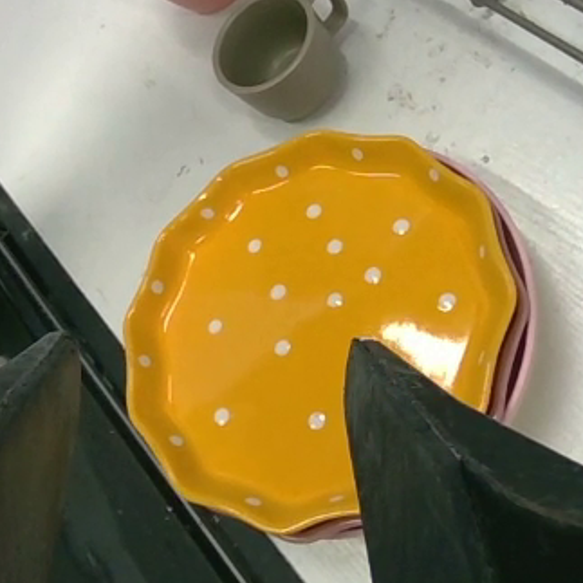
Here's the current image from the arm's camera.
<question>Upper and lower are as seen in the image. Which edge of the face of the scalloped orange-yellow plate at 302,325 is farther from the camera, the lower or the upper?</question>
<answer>upper</answer>
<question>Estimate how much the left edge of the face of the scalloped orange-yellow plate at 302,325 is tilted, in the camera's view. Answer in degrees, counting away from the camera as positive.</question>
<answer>26</answer>
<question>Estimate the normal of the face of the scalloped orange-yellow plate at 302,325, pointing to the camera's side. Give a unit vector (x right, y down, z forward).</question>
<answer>(-0.43, -0.35, -0.83)</answer>
